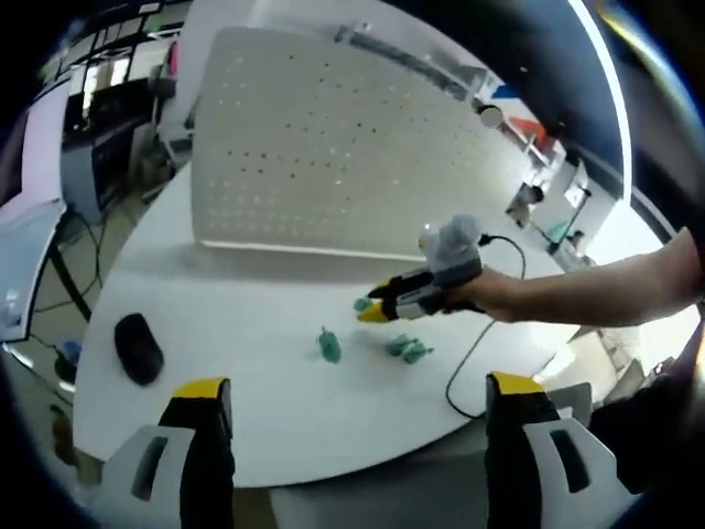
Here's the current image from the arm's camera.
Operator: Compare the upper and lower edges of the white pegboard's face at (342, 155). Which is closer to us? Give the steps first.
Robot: Normal (right, down, forward): [0.27, 0.68, -0.68]
Result: the upper edge
